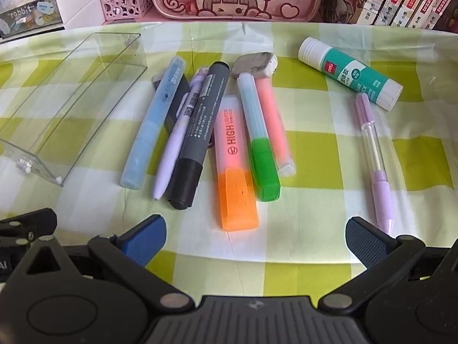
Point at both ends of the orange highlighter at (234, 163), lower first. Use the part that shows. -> (239, 230) and (229, 95)
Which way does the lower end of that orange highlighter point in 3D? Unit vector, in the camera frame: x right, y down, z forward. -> (0.05, 0.84, -0.55)
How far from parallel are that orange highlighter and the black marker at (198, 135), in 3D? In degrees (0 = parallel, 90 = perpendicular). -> 19 degrees
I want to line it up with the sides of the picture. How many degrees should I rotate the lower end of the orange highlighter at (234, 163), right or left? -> turn it left by 4 degrees
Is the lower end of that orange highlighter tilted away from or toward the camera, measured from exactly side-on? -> toward the camera
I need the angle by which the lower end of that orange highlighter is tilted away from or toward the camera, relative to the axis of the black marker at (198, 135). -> toward the camera by 12 degrees
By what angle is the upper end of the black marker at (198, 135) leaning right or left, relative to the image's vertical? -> right by 17 degrees
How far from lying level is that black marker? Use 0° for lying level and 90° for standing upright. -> 10 degrees
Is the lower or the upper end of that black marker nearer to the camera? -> the lower end
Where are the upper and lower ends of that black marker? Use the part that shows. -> (222, 62) and (177, 209)
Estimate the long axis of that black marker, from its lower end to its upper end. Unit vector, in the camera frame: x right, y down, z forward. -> (0.21, -0.91, 0.35)
